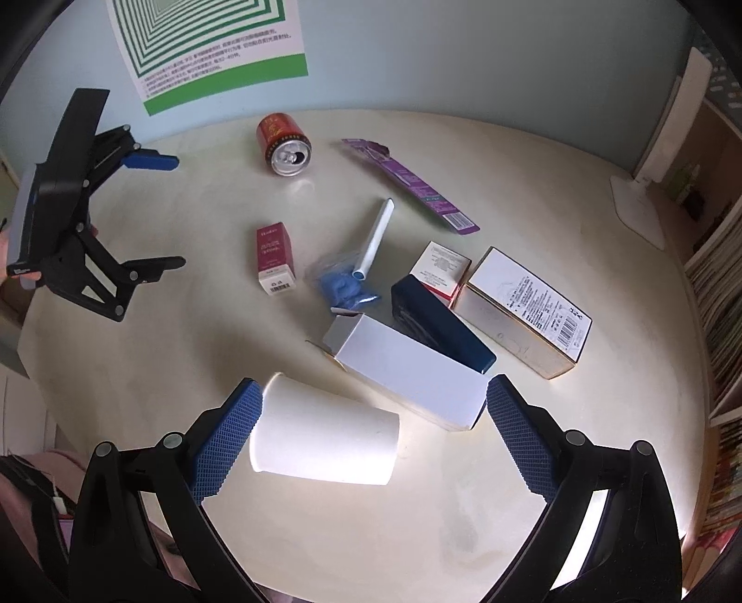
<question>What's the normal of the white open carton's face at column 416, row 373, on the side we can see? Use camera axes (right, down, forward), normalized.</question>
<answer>x=-0.08, y=-0.41, z=-0.91</answer>
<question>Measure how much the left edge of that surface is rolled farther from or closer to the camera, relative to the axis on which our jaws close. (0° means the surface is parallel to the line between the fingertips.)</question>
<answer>4 degrees farther</answer>
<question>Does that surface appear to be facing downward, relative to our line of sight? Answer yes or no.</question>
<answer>no</answer>
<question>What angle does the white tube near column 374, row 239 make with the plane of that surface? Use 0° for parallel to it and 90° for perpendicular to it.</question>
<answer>11 degrees</answer>
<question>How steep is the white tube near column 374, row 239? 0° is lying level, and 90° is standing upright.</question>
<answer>8 degrees</answer>
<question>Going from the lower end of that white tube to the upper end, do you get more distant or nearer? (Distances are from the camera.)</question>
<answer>more distant</answer>
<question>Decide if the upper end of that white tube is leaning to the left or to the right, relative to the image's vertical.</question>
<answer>right</answer>
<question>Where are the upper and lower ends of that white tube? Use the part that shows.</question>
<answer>column 391, row 199 and column 357, row 280</answer>
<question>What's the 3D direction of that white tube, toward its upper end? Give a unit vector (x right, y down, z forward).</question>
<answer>x=0.28, y=-0.79, z=0.54</answer>
